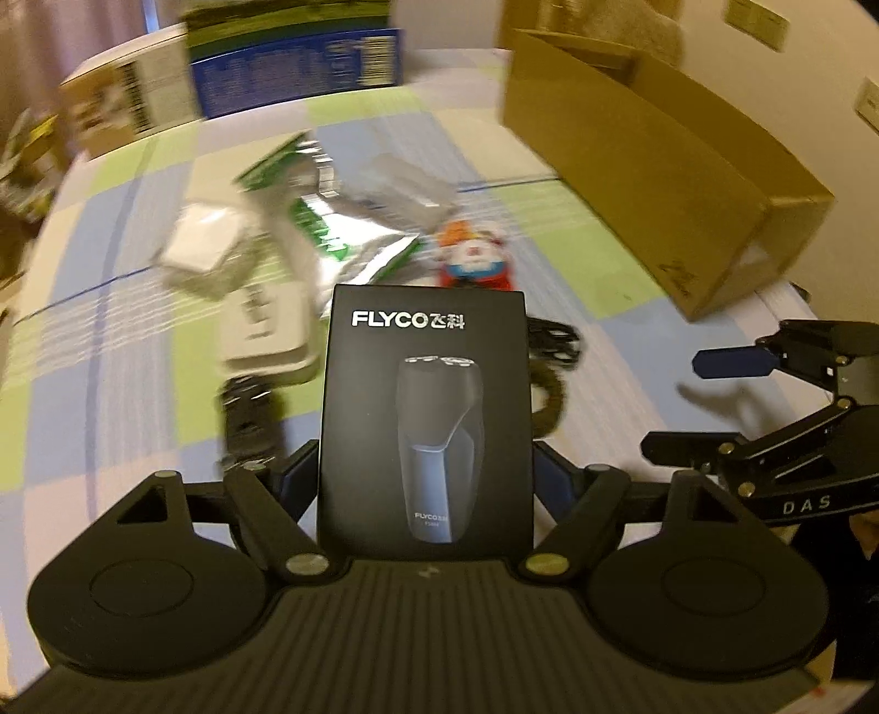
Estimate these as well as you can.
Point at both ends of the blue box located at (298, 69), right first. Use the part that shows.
(402, 55) and (196, 95)

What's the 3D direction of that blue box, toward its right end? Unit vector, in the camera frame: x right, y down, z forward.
[0.93, -0.26, 0.25]

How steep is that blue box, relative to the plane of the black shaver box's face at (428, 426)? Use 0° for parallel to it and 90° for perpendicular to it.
4 deg

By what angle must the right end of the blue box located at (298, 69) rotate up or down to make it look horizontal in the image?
turn it down by 11 deg

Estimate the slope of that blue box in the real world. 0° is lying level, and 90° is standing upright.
1 deg

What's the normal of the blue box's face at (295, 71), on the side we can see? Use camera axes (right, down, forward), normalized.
[0.35, 0.80, -0.49]

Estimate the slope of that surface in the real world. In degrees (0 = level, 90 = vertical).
88 deg

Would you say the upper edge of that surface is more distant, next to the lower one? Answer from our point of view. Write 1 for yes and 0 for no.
0

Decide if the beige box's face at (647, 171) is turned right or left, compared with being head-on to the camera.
left

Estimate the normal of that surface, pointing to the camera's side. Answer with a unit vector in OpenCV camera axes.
[-0.92, 0.31, -0.25]

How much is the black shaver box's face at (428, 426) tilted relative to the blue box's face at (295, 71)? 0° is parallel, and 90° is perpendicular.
77 deg

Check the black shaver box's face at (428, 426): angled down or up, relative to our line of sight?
up

